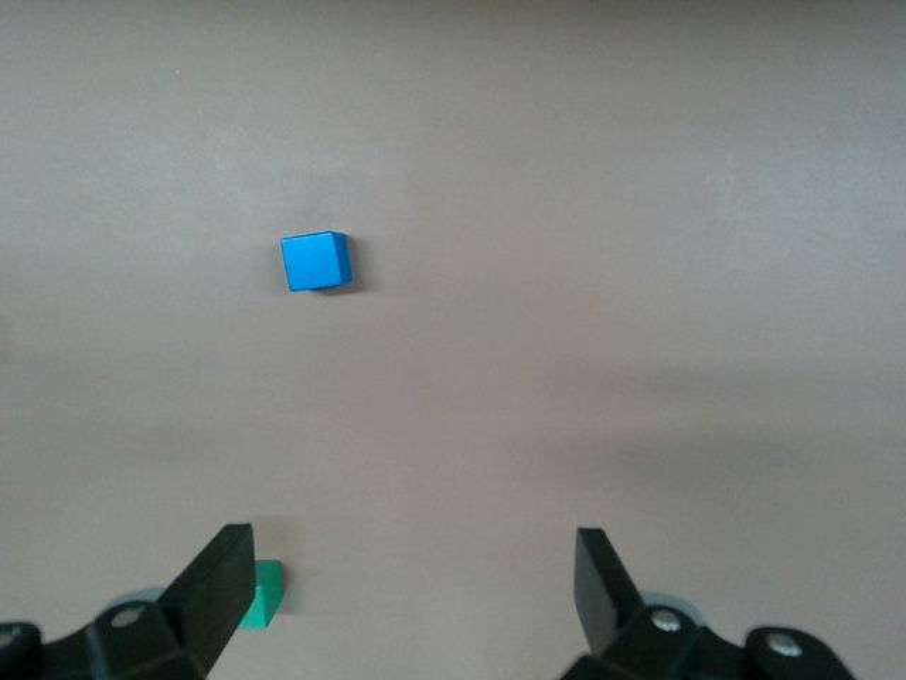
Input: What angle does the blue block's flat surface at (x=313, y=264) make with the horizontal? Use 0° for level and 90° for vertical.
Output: 3 degrees
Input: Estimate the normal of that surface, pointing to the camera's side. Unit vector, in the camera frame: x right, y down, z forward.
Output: [-0.01, 0.11, -0.99]
